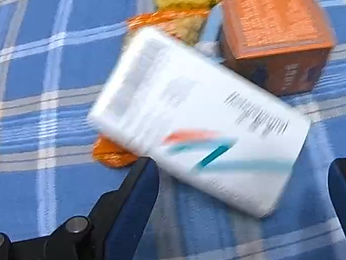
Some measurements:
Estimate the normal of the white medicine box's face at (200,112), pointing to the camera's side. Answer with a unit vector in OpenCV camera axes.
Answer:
(0.18, -0.31, -0.94)
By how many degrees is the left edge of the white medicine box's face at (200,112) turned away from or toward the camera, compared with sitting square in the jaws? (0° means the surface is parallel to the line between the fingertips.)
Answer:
22 degrees toward
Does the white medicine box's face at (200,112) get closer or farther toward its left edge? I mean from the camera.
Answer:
closer
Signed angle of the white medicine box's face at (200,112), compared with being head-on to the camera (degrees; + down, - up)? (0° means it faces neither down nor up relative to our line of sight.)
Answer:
-22
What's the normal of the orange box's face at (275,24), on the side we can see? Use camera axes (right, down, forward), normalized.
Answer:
(-0.17, -0.36, -0.92)
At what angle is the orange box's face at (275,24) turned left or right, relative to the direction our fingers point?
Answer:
3 degrees right
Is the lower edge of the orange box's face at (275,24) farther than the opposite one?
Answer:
nope
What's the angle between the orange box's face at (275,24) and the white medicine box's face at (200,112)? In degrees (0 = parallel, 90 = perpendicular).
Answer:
20 degrees
